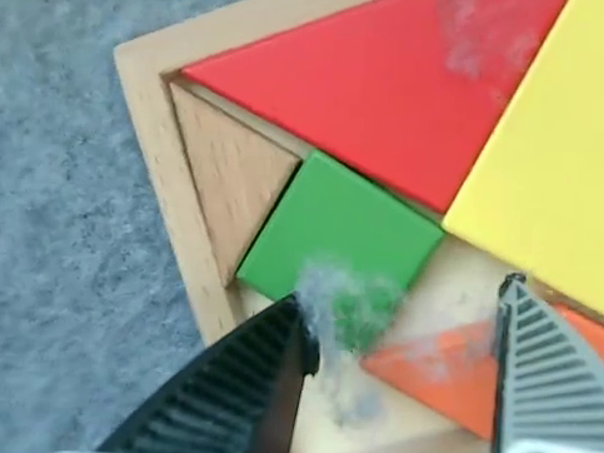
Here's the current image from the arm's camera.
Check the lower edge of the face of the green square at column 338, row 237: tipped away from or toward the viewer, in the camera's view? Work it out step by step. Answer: Normal (right, down, forward): [-0.20, 0.14, -0.97]
Result: away from the viewer
